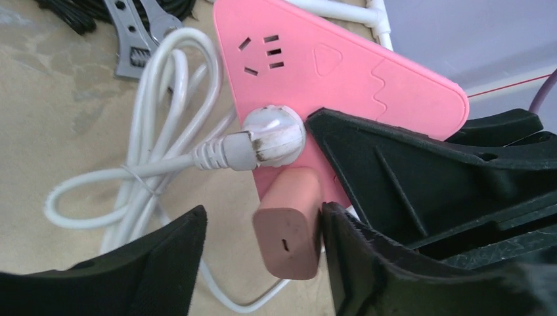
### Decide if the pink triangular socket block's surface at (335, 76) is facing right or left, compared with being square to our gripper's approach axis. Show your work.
Normal (right, down, forward): x=-0.21, y=0.36, z=-0.91
Fingers: x=0.01, y=-0.74, z=0.67
Result: Left

